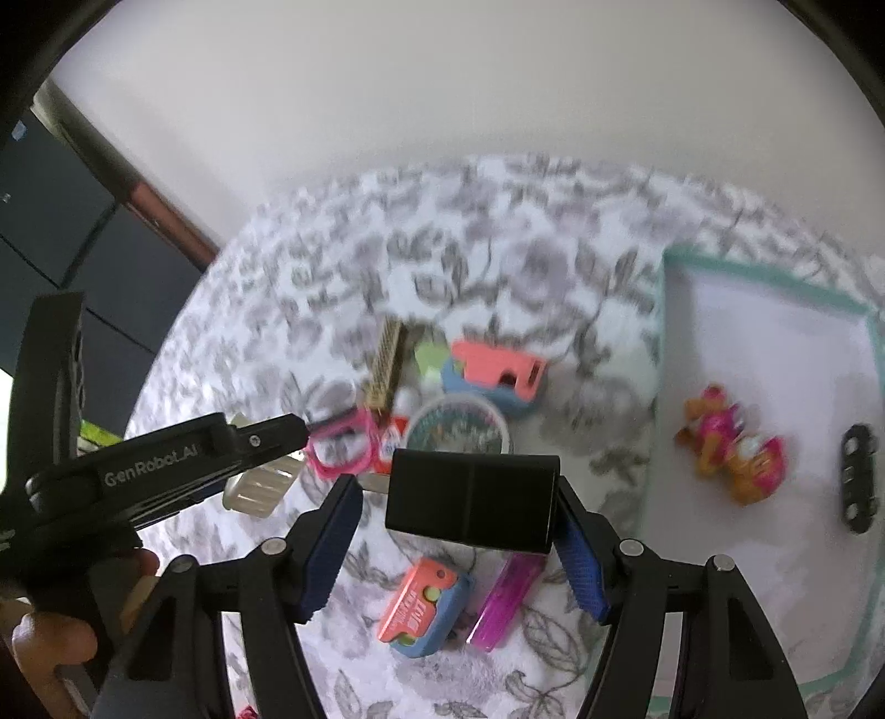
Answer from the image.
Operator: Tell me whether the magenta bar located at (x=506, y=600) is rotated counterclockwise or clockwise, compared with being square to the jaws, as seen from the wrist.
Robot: CW
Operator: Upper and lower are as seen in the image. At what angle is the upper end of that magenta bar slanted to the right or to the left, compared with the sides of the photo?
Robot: 28° right
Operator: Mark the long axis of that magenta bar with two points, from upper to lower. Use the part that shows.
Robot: (x=531, y=550) and (x=478, y=649)
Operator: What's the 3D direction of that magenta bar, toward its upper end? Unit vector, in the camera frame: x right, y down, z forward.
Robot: x=0.42, y=-0.86, z=0.29
